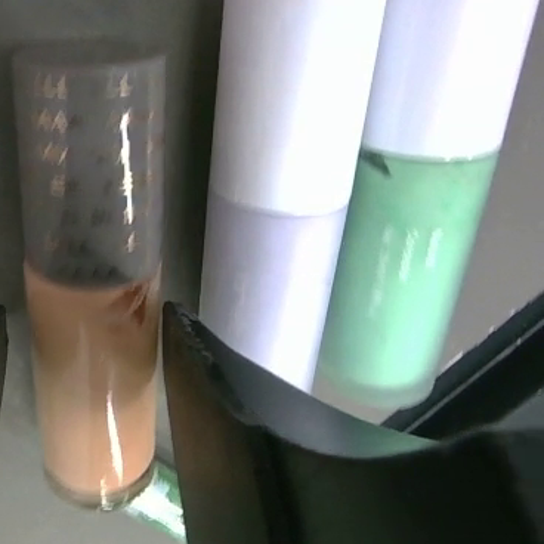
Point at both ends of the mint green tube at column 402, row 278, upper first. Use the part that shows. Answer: column 432, row 146 and column 372, row 406
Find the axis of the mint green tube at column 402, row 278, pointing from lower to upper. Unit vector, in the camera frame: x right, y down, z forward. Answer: [0.08, -0.84, -0.54]
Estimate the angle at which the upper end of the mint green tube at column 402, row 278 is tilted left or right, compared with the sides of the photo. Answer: 13° right
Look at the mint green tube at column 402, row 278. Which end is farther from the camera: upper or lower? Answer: lower
